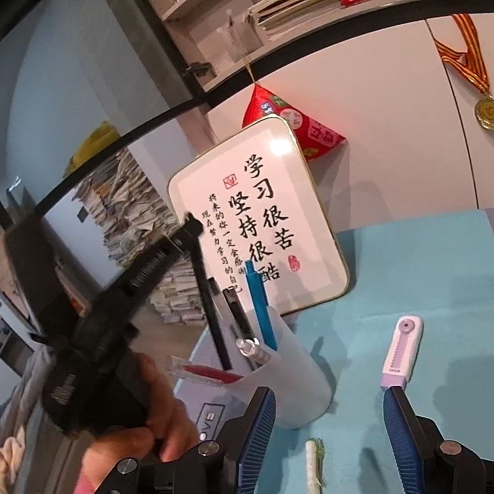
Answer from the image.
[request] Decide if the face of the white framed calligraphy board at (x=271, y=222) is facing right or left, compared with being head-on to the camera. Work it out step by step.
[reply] Normal (right, down, forward): x=-0.42, y=0.15, z=-0.89
Result: left
